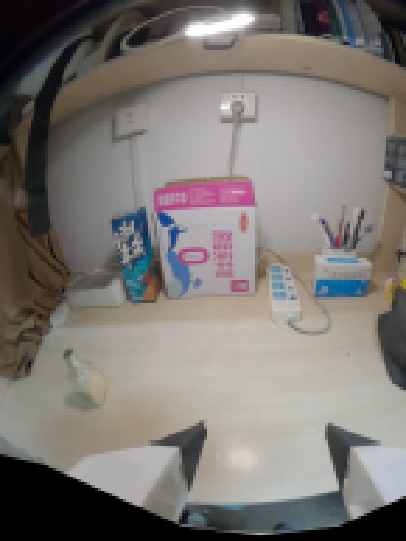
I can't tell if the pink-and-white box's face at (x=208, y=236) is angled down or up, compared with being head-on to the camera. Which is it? down
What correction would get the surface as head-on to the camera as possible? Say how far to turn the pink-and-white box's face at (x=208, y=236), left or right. turn it right by 6°
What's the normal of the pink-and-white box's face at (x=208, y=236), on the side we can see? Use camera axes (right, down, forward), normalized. x=-0.11, y=0.48, z=-0.87
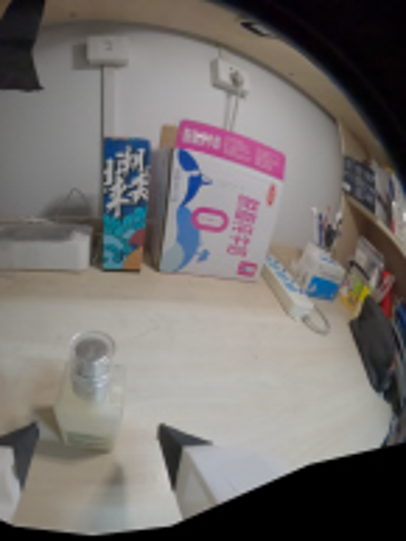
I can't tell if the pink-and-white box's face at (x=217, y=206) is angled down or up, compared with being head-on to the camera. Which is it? down
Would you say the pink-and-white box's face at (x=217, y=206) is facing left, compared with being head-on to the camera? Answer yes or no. no
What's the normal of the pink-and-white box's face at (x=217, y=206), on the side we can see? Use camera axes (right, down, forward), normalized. x=0.28, y=0.49, z=-0.82
